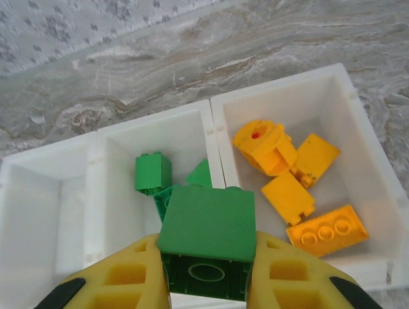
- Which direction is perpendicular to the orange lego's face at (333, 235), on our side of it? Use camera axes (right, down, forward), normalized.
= x=-0.25, y=-0.33, z=-0.91
